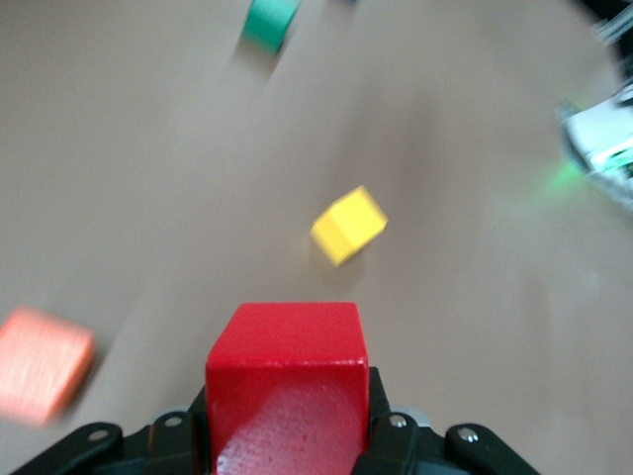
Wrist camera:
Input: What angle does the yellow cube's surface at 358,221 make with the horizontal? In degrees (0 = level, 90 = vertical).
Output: 4 degrees.
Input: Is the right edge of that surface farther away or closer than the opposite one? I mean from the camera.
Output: Farther away.
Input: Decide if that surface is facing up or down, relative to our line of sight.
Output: Up.
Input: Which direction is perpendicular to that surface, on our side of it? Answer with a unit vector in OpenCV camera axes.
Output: x=0.40, y=-0.34, z=-0.85
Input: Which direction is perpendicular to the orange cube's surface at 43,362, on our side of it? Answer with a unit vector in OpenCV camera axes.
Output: x=0.44, y=-0.34, z=-0.83
